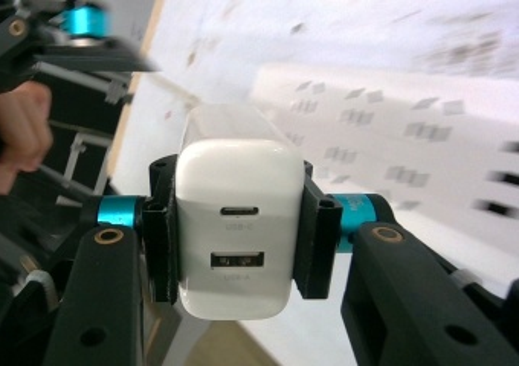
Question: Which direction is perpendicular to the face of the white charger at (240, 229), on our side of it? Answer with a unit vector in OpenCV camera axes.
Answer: (0.17, 0.33, -0.93)

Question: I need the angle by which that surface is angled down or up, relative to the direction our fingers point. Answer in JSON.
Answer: {"direction": "down", "degrees": 1}

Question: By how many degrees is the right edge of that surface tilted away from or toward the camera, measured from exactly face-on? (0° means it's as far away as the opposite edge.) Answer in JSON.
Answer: {"direction": "away", "degrees": 7}

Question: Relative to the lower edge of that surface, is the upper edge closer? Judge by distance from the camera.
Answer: yes

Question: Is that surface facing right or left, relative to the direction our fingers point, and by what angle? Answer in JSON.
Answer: {"direction": "left", "degrees": 1}

